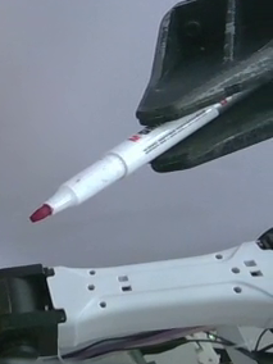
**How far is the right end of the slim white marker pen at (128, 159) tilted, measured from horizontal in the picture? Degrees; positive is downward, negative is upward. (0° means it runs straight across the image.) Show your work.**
Ends: right (246, 88); left (29, 218)
Result: -31

